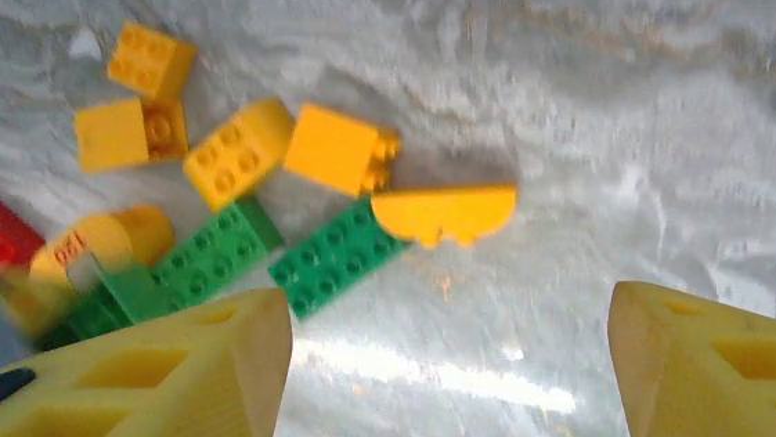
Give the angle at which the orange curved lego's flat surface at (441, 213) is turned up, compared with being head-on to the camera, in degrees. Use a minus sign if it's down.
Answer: -12
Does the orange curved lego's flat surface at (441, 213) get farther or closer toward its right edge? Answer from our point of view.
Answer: closer
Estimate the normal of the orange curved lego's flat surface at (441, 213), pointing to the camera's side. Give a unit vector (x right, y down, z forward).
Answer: x=-0.28, y=0.22, z=-0.93
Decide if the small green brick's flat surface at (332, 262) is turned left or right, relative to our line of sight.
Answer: left
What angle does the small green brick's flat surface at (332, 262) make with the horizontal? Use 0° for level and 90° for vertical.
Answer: 3°
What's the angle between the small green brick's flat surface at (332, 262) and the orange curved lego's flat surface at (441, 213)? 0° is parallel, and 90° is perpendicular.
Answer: 6°
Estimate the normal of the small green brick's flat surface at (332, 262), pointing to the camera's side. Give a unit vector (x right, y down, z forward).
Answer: x=-0.31, y=0.12, z=-0.94
